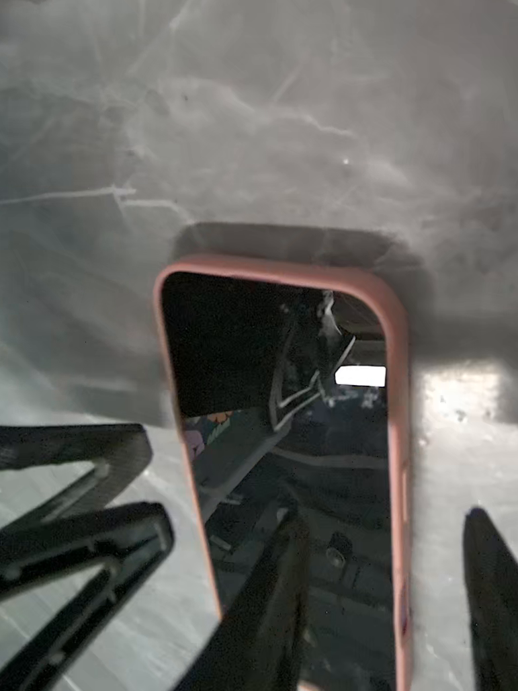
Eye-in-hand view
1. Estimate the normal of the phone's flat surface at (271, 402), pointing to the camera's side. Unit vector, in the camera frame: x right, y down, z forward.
[-0.57, 0.42, -0.71]
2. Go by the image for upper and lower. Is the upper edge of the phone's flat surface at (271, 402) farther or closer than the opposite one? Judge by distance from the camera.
closer
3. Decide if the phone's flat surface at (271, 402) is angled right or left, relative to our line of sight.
left
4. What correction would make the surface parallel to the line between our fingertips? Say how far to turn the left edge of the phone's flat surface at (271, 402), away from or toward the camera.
turn it 22 degrees toward the camera
